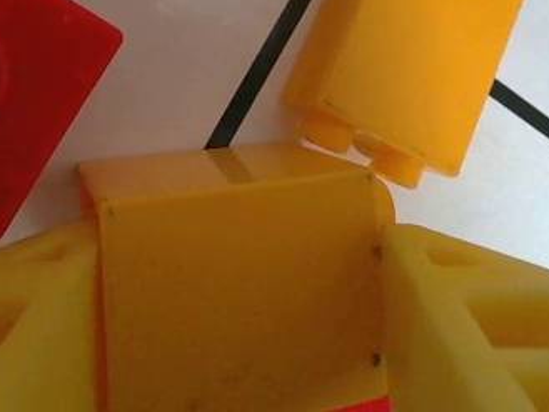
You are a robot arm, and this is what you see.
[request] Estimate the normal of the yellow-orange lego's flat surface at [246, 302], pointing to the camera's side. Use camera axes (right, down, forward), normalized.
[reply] x=0.36, y=0.16, z=-0.92
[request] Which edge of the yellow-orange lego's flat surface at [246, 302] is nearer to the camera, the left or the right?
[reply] Left.
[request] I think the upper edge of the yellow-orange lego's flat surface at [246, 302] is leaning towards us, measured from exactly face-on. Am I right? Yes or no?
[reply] Yes.
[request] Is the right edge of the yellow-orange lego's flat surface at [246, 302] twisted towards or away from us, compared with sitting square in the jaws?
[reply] Away.
